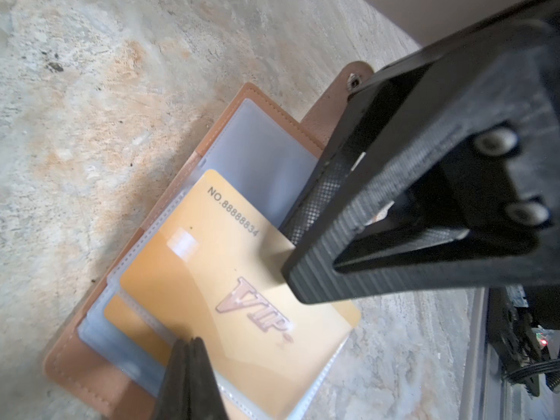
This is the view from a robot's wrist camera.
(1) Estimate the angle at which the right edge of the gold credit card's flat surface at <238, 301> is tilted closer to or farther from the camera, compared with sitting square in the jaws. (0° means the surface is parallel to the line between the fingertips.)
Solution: 3 degrees farther from the camera
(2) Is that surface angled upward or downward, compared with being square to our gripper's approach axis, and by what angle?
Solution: 28 degrees upward
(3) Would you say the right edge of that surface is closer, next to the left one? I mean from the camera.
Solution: No
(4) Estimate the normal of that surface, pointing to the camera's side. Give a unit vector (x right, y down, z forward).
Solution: x=0.41, y=-0.02, z=-0.91
